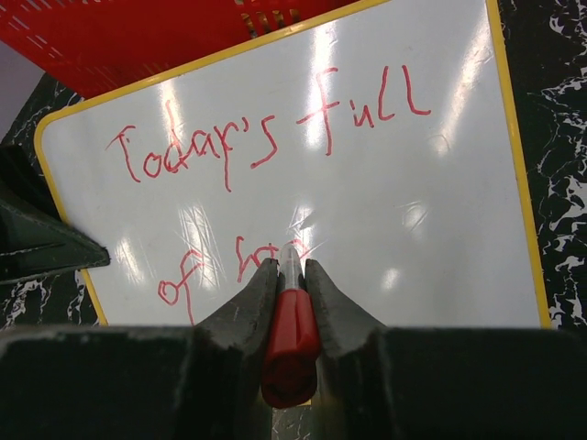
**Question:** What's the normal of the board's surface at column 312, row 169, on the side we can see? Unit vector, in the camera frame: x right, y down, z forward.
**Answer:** x=-0.19, y=0.17, z=-0.97

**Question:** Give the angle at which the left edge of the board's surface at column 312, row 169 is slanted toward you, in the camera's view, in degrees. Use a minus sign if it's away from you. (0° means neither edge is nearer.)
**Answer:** -8

